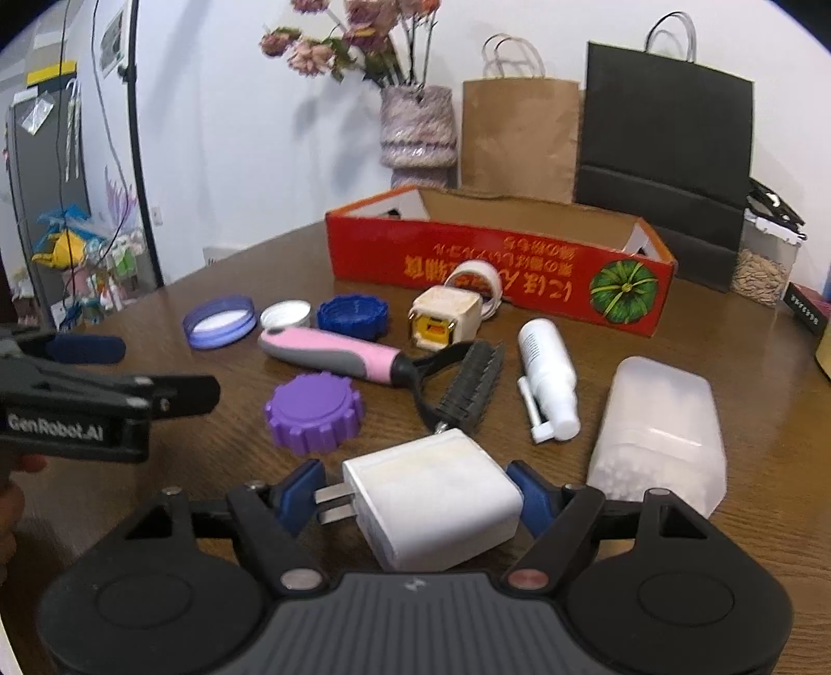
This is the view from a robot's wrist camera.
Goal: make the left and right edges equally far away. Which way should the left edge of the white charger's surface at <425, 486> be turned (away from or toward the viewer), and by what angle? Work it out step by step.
Normal (right, down, forward): (0.00, -0.88, -0.47)
Result: Turn it away from the viewer by 1 degree.
